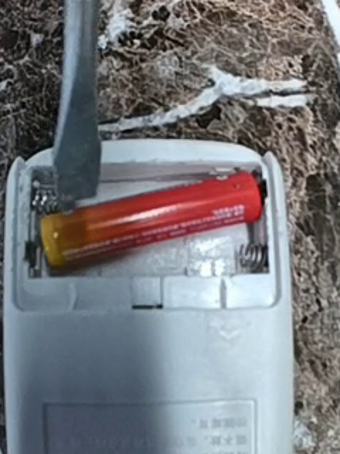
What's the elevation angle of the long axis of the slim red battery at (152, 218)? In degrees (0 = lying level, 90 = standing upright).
20°
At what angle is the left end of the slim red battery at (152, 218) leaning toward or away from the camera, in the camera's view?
5° toward
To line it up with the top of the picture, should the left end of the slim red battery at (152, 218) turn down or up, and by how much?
turn it 13° up
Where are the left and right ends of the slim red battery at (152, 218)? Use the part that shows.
(43, 245) and (261, 193)
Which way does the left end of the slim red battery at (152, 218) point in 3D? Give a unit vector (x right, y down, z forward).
x=-0.97, y=0.23, z=-0.12
